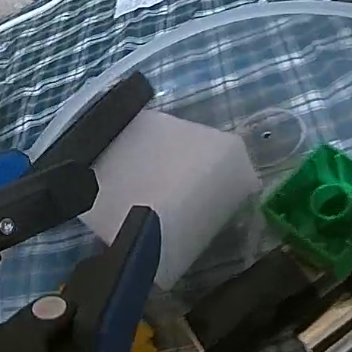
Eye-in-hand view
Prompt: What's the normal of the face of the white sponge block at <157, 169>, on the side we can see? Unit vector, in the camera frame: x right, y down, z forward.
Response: (-0.55, -0.62, -0.56)

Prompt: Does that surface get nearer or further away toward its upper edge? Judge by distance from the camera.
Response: further away

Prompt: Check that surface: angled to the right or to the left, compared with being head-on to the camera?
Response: to the left

